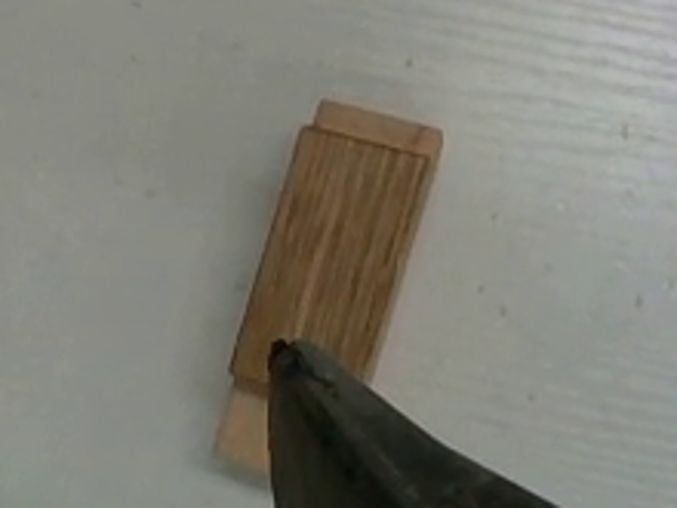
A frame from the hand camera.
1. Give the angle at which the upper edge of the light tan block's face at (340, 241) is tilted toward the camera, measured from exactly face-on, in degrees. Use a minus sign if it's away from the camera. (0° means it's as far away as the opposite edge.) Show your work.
Normal (right, down, forward): (-0.11, -0.09, -0.99)
Result: -6
